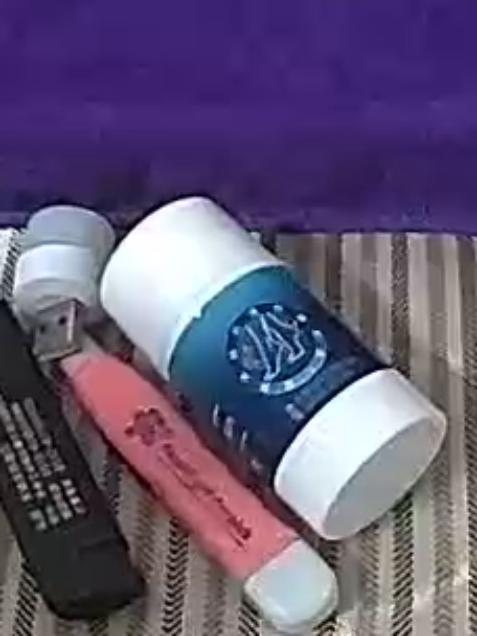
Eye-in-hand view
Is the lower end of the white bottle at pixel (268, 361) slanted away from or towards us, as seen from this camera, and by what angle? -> 24° towards.
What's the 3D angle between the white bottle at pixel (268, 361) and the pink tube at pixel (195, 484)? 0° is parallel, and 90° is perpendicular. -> 2°.
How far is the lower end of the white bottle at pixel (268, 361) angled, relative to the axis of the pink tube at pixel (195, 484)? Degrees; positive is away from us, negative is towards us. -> 2
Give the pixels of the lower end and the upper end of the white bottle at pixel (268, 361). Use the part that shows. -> (404, 495) and (136, 225)
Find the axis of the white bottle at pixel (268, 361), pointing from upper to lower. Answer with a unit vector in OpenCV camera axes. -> (0.63, 0.64, -0.44)
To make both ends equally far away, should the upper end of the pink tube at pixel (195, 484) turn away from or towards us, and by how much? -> Turn it 24° towards us.
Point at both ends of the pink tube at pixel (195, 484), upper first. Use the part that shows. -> (71, 348) and (324, 617)
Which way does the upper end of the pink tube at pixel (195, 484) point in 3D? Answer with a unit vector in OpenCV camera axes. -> (-0.63, -0.62, 0.47)
